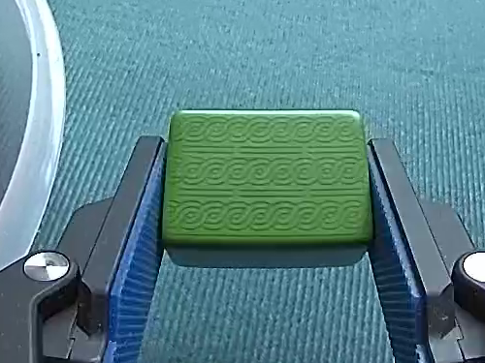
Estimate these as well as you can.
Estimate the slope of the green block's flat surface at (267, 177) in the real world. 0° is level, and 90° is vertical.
12 deg
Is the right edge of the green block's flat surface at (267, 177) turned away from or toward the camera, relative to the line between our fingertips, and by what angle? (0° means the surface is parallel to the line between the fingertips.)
Away from the camera by 1 deg
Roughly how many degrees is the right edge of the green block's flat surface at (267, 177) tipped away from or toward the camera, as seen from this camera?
Away from the camera by 2 deg
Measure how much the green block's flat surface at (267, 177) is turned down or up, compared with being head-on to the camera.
Up by 21 deg
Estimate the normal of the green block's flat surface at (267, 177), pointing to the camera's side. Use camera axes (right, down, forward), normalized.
(0.00, -0.35, -0.94)
